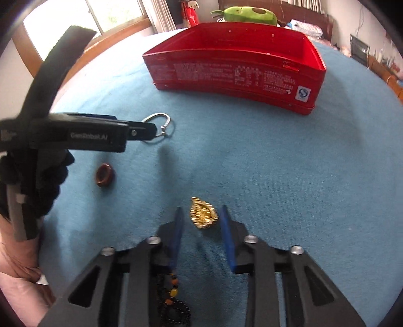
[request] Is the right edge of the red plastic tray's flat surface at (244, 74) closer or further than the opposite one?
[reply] closer
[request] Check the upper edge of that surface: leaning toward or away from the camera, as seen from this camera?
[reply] toward
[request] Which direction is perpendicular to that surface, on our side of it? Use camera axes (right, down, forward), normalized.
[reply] (-0.40, 0.82, -0.41)
